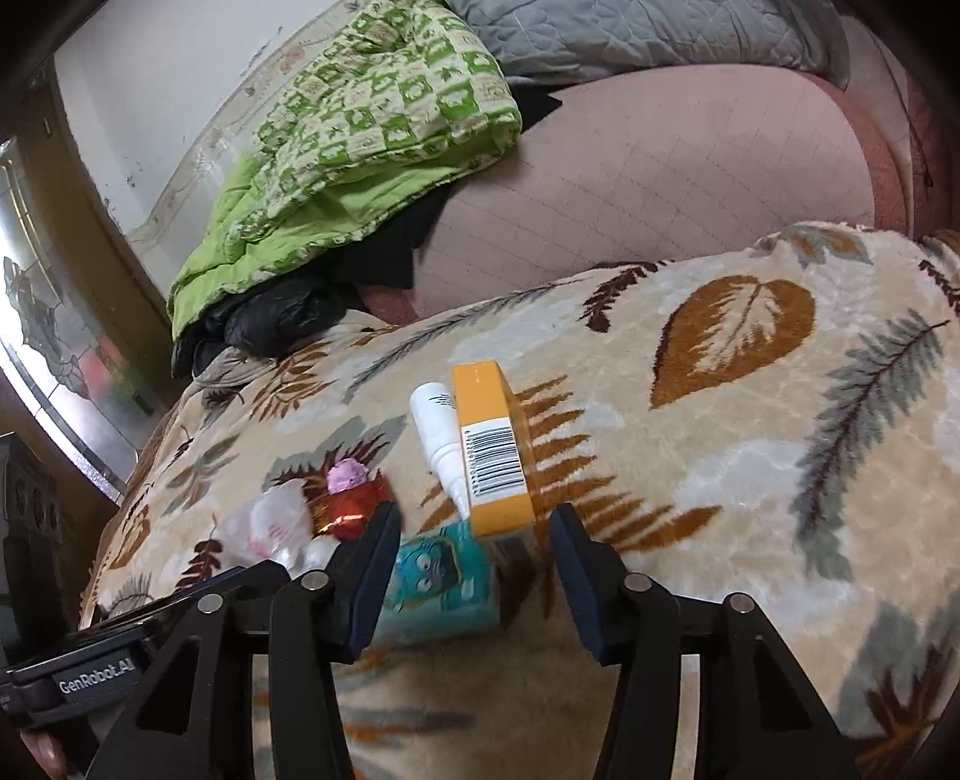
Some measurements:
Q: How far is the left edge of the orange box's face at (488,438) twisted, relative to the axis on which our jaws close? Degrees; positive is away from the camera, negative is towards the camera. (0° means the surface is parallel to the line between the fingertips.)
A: 13
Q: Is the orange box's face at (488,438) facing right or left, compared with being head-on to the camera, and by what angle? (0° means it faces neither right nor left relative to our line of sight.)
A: 15° left.
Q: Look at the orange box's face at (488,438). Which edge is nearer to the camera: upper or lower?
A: Lower.
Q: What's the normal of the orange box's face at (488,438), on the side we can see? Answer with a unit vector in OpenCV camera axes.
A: x=-0.22, y=-0.73, z=-0.65
